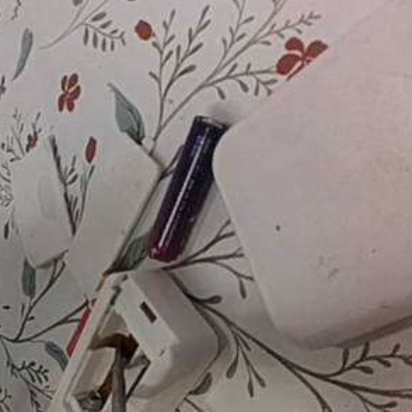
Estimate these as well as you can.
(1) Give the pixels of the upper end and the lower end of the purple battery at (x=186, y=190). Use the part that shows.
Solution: (x=211, y=119) and (x=160, y=261)
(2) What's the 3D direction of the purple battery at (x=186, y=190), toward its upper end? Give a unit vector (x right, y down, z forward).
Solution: (0.34, -0.90, -0.27)
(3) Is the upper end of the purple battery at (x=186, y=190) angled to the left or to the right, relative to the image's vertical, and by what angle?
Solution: Right by 20°
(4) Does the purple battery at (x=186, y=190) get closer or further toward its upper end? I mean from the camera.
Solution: Closer
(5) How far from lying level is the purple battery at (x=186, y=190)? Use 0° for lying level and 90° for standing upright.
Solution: 2°
